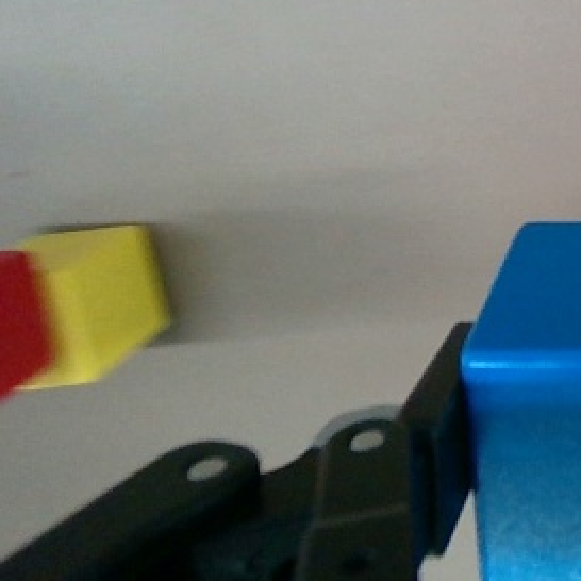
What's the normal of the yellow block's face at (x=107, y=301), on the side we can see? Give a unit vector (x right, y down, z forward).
[0.83, -0.03, -0.56]
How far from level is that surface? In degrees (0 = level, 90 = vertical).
83 degrees.
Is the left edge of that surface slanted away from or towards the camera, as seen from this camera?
Towards.
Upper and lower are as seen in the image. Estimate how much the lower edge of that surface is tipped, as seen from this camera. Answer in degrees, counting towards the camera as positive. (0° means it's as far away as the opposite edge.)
1
